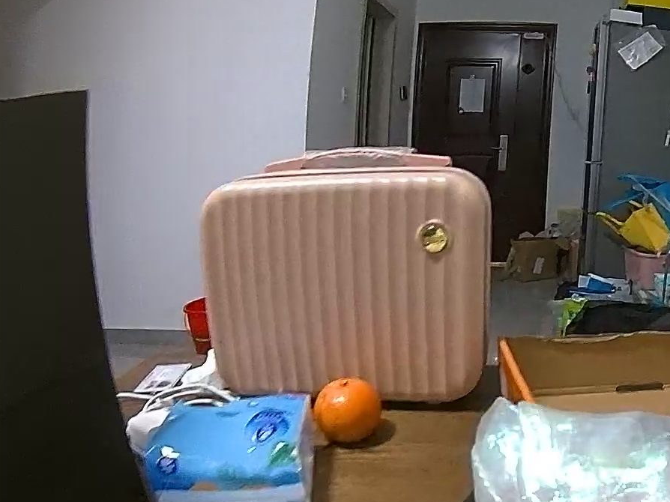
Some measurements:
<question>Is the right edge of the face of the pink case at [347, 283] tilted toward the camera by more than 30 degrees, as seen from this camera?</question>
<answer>nope</answer>
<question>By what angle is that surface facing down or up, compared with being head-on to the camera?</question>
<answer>down by 14 degrees</answer>
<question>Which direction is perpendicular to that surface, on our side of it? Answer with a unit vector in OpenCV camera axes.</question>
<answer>x=-0.30, y=0.17, z=-0.94</answer>
